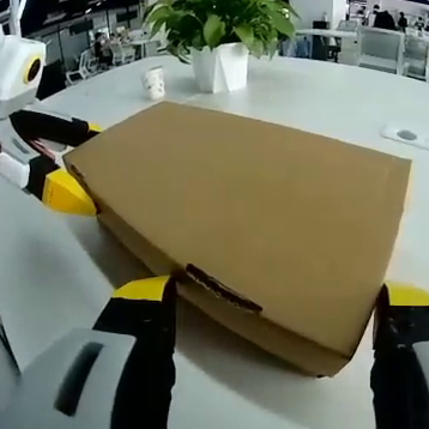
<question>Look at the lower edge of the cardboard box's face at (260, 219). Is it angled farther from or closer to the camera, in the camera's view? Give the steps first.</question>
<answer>Normal (right, down, forward): x=-0.18, y=-0.69, z=-0.70
Result: Closer to the camera</answer>
